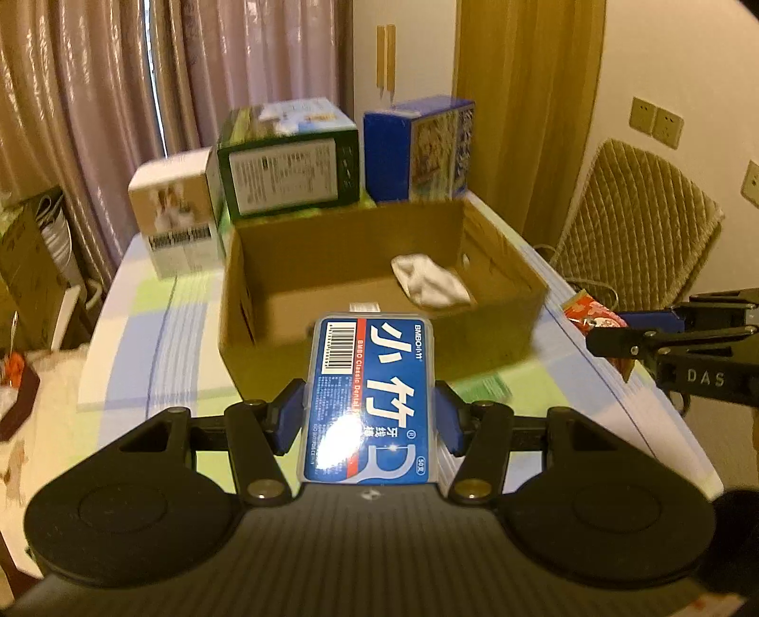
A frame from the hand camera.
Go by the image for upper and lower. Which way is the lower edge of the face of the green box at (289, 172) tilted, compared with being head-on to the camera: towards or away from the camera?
away from the camera
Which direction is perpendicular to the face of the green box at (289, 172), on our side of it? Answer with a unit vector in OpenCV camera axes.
(0.29, 0.65, -0.70)
